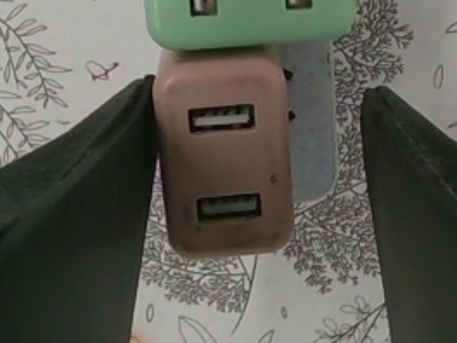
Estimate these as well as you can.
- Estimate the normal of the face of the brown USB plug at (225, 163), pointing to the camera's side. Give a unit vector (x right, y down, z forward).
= x=0.02, y=0.38, z=-0.92
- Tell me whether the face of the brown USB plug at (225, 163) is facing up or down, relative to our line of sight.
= Down
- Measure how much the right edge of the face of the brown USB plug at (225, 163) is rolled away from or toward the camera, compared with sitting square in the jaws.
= 5° away
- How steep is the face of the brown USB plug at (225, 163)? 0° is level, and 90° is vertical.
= 3°
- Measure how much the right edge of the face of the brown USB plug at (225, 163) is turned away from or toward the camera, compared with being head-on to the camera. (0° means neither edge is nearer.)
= 1° away
